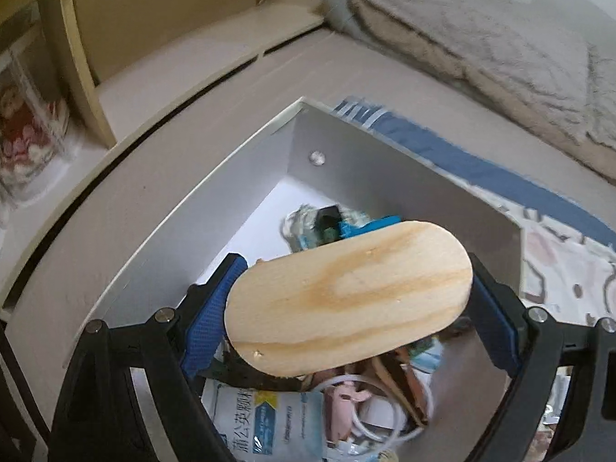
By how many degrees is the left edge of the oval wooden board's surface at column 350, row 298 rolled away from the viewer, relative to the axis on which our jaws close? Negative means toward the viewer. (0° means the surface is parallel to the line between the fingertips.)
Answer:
-1
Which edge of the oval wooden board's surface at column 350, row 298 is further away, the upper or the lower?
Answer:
Upper
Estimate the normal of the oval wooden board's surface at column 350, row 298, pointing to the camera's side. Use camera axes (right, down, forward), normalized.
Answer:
[-0.10, -0.38, -0.92]
